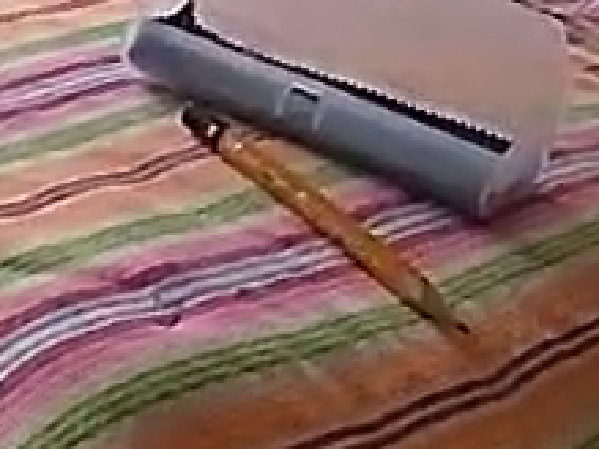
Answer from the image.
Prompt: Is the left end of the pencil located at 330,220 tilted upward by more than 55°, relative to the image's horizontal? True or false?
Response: false

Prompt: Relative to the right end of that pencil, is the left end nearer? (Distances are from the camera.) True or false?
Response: false

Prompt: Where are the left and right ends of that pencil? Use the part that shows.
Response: 187,111 and 469,335

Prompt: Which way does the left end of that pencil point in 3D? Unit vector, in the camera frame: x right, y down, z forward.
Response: (-0.60, -0.45, 0.66)

